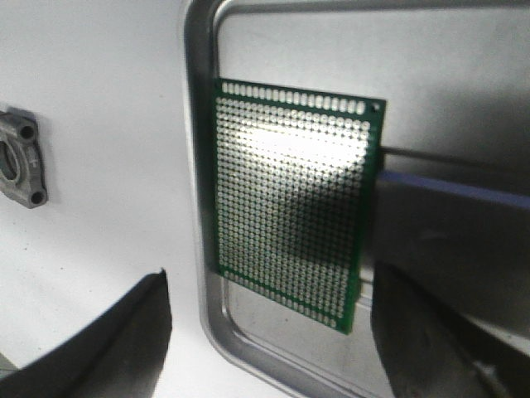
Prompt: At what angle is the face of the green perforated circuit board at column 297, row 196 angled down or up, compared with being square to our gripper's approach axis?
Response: down by 1°

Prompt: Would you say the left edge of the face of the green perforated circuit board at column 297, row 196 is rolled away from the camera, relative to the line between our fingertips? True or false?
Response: true

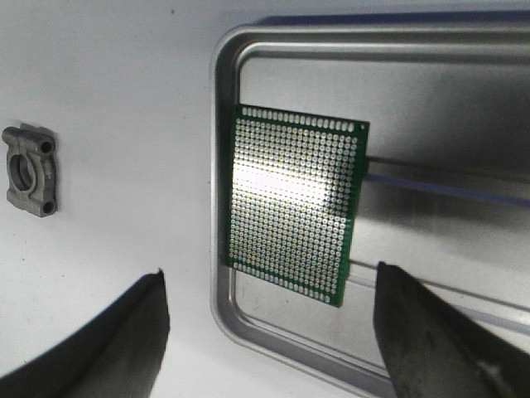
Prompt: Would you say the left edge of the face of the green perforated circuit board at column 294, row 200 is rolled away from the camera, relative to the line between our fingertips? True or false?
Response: true

